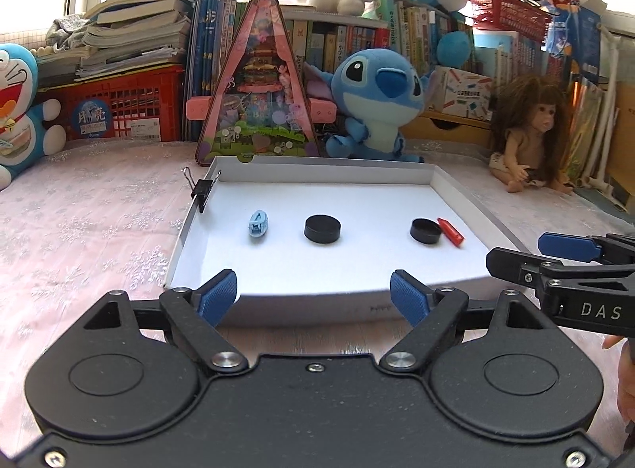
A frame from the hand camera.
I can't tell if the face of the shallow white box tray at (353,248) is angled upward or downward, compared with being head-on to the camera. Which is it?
upward
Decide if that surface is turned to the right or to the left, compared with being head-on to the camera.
to the right
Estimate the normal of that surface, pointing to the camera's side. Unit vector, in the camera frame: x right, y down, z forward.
(0.10, -0.81, -0.58)
